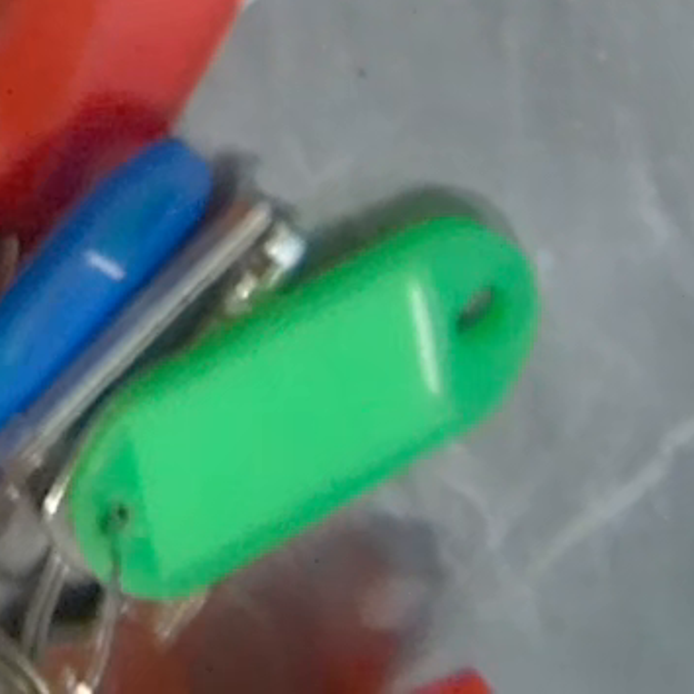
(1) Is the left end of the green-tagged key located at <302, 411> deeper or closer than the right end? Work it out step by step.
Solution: Ends: left <85, 558>; right <526, 260>
Axis, right to left (right, down, forward): (-0.77, 0.55, -0.33)
Result: closer
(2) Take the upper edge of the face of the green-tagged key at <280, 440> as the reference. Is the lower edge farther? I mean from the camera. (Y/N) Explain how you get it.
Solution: Normal (right, down, forward): (0.61, 0.56, -0.56)
Result: Y
